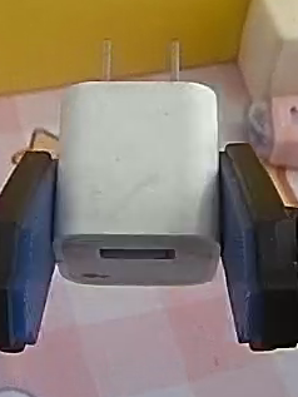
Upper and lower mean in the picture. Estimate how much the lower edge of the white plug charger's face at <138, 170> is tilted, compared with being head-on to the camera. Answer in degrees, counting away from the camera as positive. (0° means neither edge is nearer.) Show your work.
Normal (right, down, forward): x=-0.02, y=-0.43, z=-0.90
Result: -27
